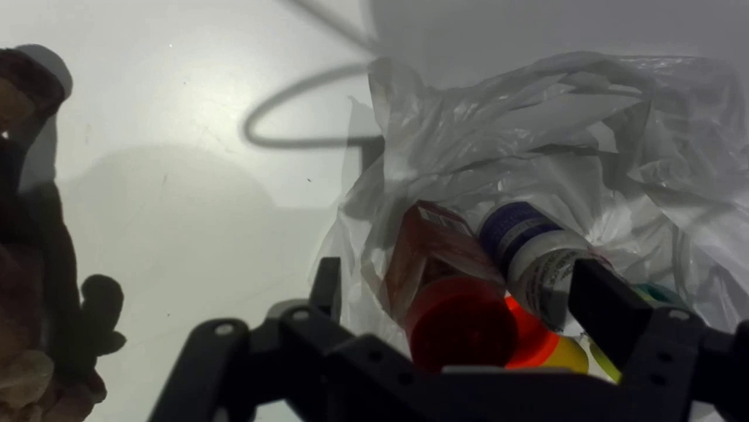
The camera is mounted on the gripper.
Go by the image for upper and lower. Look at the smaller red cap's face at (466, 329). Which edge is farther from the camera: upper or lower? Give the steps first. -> Normal (right, down, forward): [0.06, 0.15, -0.99]
Result: lower
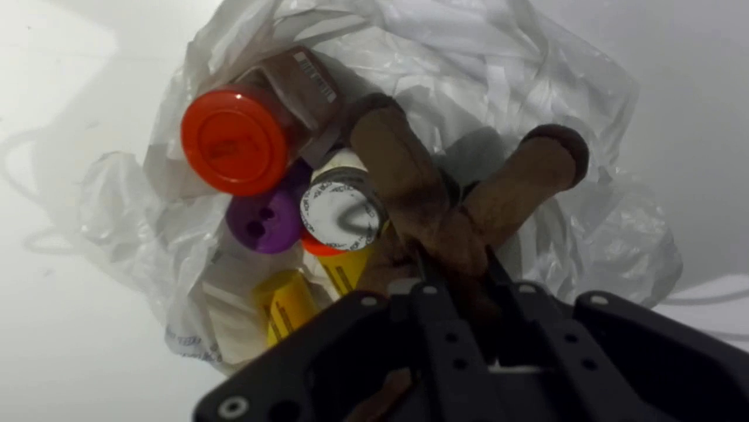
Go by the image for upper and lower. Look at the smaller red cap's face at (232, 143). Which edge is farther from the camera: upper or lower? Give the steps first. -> Normal (right, down, forward): [-0.10, 0.48, -0.87]
Result: lower
